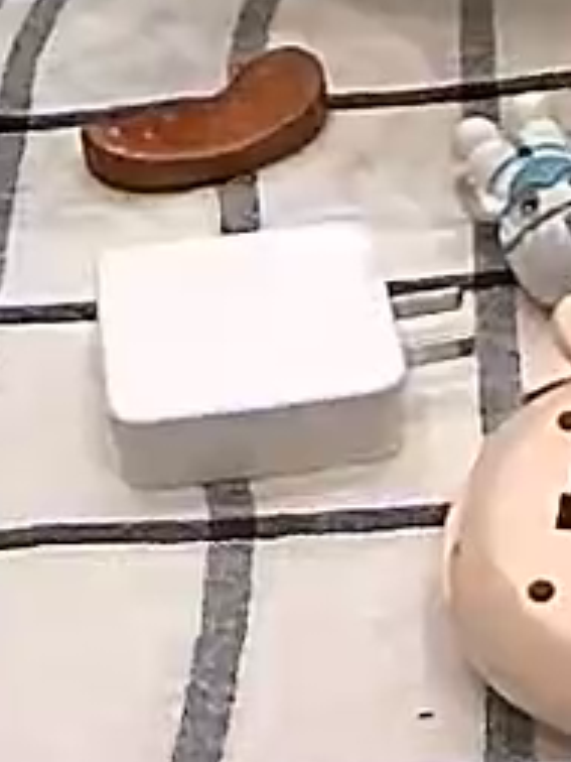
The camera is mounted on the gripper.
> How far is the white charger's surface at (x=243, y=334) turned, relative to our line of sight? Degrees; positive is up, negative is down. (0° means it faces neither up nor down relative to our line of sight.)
39
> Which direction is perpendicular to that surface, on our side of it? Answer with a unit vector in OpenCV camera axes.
(-0.04, -0.60, -0.80)
